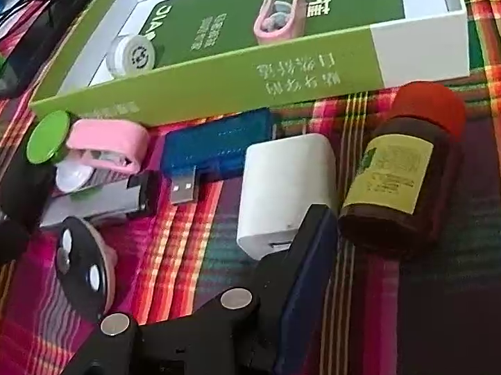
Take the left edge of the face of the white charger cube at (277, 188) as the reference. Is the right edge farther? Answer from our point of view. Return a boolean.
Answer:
False
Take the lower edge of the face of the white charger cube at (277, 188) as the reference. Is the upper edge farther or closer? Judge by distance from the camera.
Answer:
Farther
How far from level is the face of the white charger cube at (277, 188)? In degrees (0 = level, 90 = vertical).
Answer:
1 degree
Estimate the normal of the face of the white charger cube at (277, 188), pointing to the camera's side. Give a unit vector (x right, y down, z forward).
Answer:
x=-0.42, y=-0.53, z=-0.74
